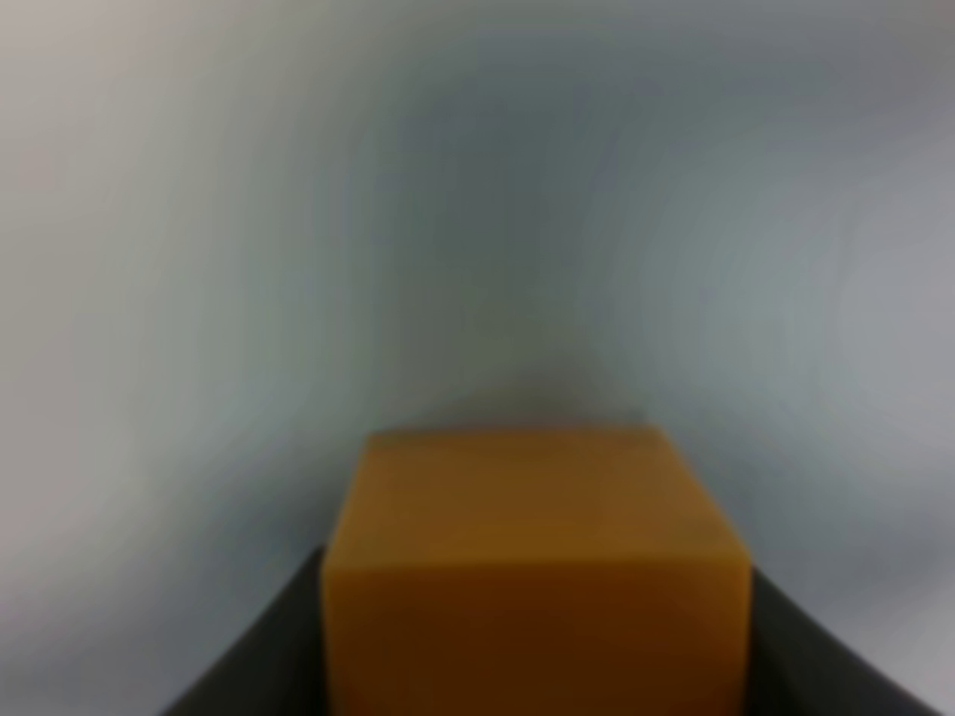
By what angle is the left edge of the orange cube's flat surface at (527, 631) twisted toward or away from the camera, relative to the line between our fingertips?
toward by 1°
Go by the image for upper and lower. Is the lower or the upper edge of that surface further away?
lower
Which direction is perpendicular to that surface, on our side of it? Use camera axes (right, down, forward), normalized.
x=0.04, y=0.24, z=-0.97
